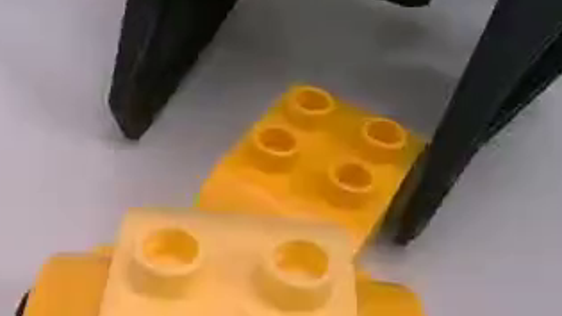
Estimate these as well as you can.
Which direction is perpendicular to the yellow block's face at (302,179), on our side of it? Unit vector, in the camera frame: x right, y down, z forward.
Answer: [0.20, -0.72, -0.67]
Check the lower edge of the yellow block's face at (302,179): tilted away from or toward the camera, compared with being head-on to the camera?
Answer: Toward the camera.
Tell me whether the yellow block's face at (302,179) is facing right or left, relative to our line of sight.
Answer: Right.
